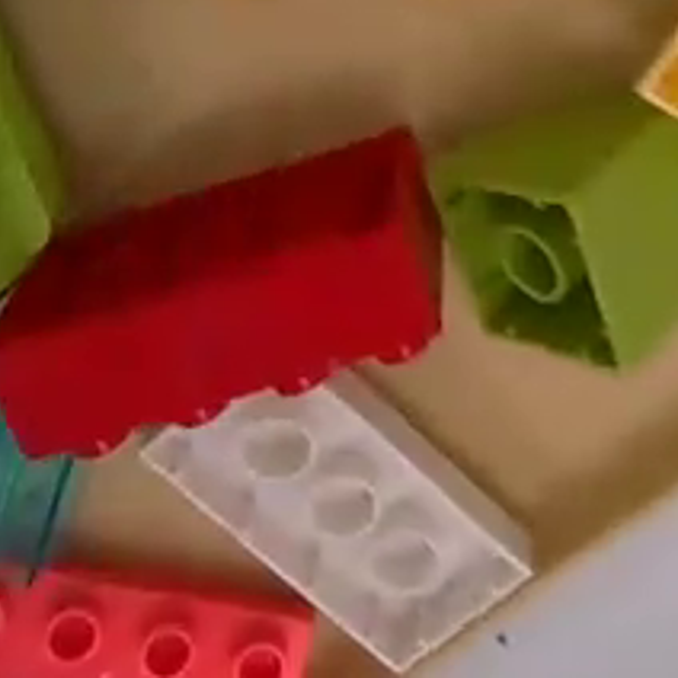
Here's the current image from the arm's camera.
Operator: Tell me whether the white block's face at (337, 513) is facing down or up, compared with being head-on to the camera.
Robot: Down
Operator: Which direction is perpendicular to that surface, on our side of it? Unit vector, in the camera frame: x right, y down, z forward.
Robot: x=-0.09, y=0.57, z=-0.82
